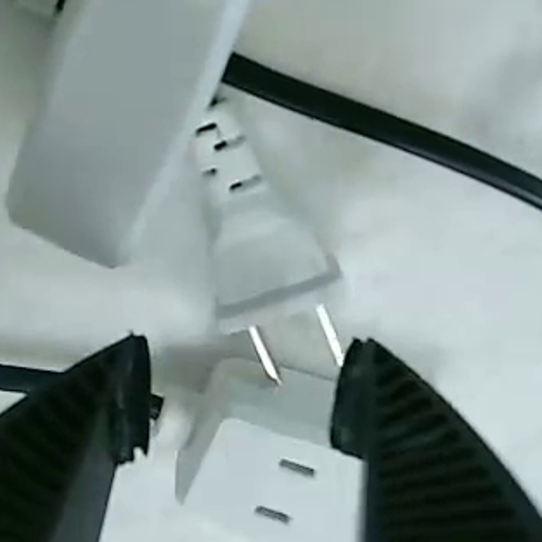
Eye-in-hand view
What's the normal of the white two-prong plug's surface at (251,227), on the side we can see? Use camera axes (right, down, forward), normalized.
[0.06, 0.34, -0.94]
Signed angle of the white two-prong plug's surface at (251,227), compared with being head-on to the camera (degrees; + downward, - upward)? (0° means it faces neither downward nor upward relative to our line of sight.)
17
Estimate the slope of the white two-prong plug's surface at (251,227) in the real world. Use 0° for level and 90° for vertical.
8 degrees
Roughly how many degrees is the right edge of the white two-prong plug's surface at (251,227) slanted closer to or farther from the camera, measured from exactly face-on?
Farther by 2 degrees
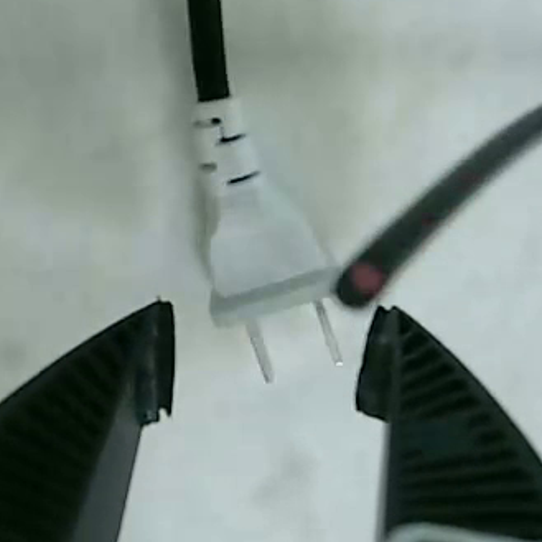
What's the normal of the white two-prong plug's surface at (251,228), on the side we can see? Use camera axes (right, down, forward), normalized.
[0.07, 0.47, -0.88]
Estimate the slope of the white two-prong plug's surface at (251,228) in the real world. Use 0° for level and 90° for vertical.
1 degree
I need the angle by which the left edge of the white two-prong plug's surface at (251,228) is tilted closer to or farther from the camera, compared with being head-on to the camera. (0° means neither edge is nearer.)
Closer by 3 degrees
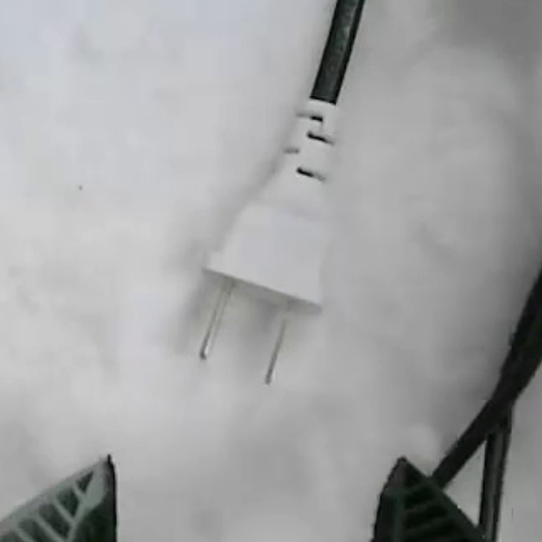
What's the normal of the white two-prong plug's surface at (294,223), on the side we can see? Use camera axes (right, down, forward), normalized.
[0.05, -0.16, -0.99]
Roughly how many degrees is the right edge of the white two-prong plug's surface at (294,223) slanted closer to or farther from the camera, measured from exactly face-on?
Farther by 5 degrees
